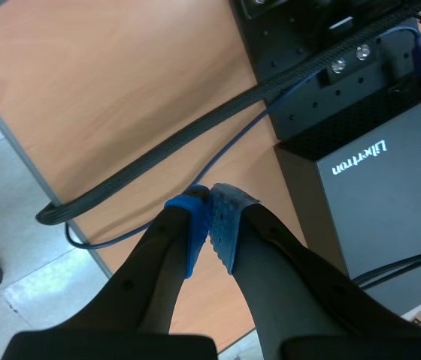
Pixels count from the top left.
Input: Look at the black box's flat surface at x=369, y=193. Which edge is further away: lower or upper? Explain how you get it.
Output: Normal (right, down, forward): (0.30, 0.27, -0.91)
Result: the lower edge
